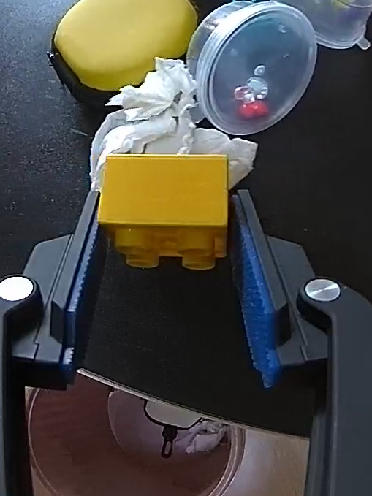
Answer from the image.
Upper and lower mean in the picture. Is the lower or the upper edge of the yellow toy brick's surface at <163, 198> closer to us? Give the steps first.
Normal (right, down, forward): x=-0.06, y=-0.20, z=-0.98
Result: The lower edge.
